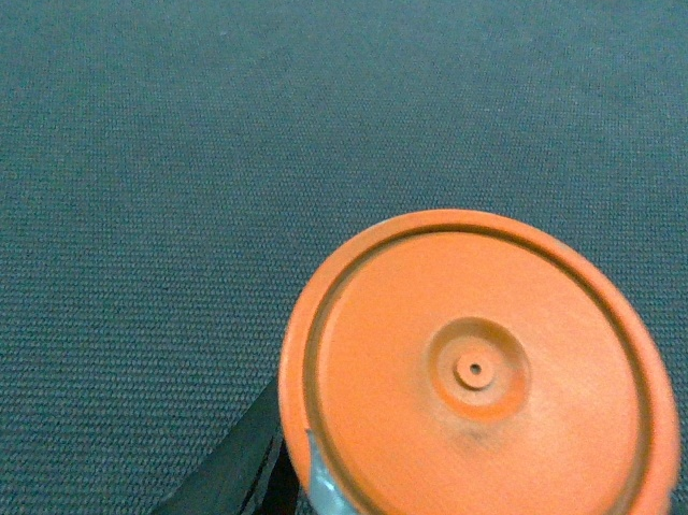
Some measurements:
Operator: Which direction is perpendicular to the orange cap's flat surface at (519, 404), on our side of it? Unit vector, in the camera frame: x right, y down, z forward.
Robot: (-0.02, -0.32, -0.95)
